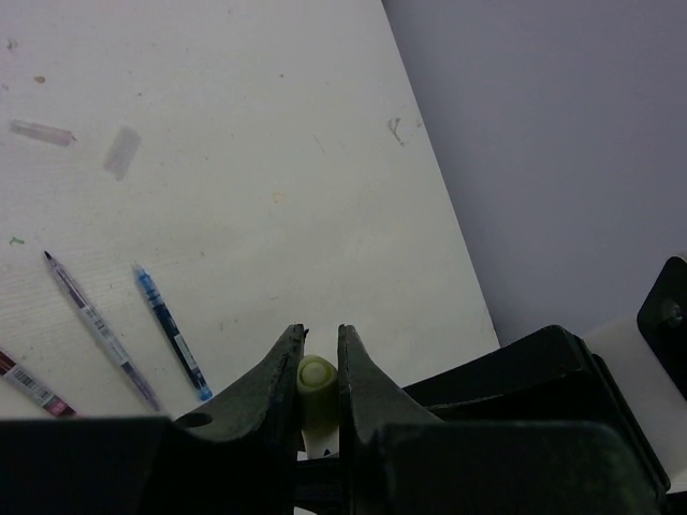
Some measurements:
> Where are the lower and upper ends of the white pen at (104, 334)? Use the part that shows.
(160, 411) and (43, 252)
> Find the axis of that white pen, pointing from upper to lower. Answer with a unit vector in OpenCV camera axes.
[0.48, 0.86, 0.20]
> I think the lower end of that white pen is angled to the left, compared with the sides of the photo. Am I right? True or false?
False.
